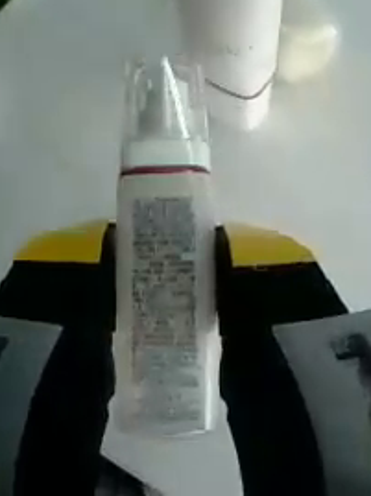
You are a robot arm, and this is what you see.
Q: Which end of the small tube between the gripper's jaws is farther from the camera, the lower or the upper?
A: Upper
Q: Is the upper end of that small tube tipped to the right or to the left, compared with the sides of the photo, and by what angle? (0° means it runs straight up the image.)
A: Left by 1 degree
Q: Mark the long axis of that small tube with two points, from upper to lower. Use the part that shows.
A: (163, 58) and (169, 434)
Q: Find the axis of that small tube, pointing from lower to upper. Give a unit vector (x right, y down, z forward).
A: x=-0.04, y=-0.98, z=0.20
